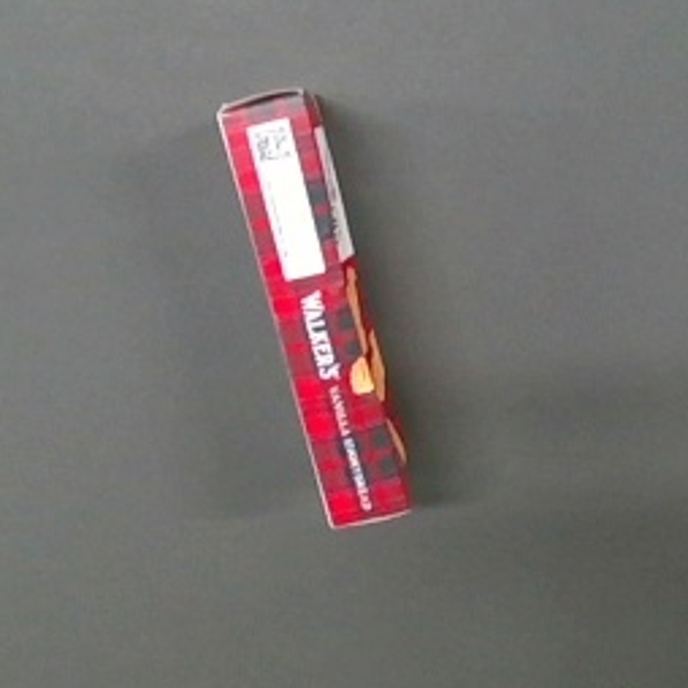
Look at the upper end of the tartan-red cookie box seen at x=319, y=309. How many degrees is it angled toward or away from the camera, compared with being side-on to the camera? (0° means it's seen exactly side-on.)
10° toward the camera

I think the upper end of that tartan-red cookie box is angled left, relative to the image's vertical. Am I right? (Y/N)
Y

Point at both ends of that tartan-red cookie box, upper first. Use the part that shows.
x=262, y=95 and x=376, y=519

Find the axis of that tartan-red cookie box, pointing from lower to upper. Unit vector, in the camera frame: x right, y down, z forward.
(-0.25, -0.95, -0.20)

